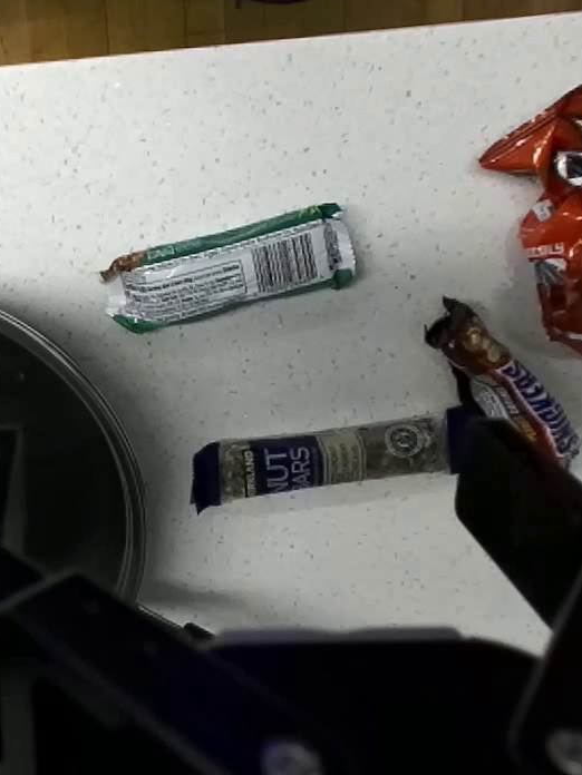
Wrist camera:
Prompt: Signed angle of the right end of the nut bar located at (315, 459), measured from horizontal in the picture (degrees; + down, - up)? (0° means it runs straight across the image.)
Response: -8

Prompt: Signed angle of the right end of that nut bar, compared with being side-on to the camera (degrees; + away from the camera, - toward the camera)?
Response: 10

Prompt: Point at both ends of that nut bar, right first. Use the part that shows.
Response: (452, 439) and (188, 478)

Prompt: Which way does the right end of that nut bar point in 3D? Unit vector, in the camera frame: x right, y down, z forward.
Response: [0.97, -0.16, 0.16]

